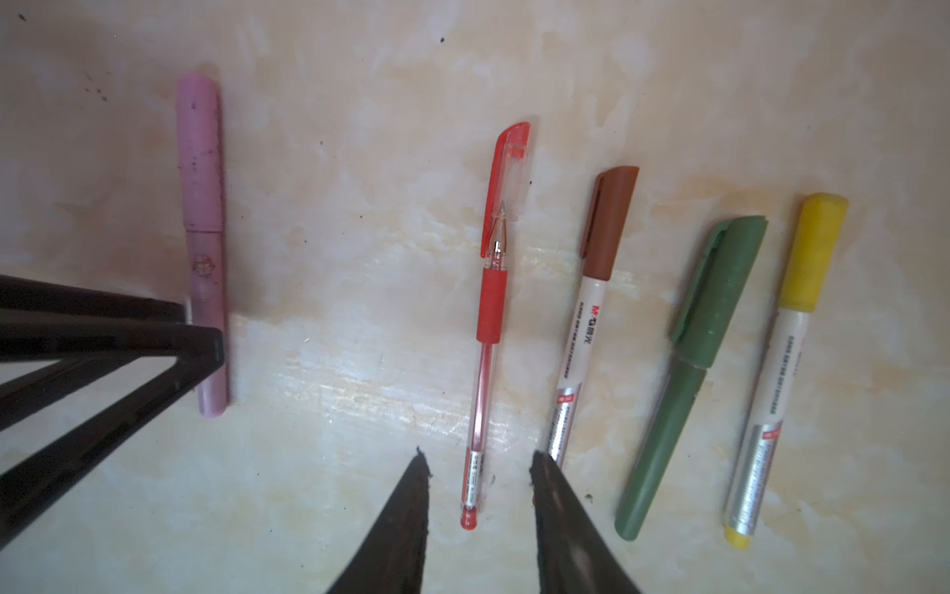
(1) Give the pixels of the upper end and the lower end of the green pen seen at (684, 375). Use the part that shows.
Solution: (743, 212) and (625, 540)
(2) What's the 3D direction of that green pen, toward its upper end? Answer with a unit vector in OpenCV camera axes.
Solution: x=0.25, y=-0.95, z=-0.21
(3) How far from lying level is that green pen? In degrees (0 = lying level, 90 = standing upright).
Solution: 1°
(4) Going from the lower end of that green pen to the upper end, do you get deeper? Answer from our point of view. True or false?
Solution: false
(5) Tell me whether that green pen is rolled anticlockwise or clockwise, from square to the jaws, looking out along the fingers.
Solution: clockwise
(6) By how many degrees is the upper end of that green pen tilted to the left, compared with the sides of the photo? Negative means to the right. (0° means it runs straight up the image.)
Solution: -20
